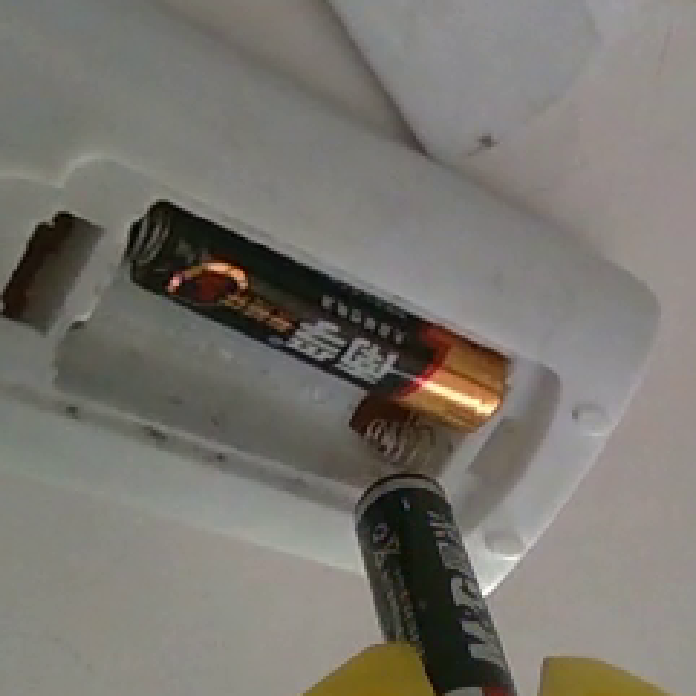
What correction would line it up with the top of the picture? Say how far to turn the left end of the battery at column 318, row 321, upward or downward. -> turn it down by 24 degrees
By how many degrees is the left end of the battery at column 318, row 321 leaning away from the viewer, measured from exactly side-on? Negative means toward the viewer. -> -26
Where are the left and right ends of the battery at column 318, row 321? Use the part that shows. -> column 129, row 236 and column 500, row 403
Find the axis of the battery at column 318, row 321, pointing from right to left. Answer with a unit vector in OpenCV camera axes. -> x=-0.81, y=-0.36, z=-0.46
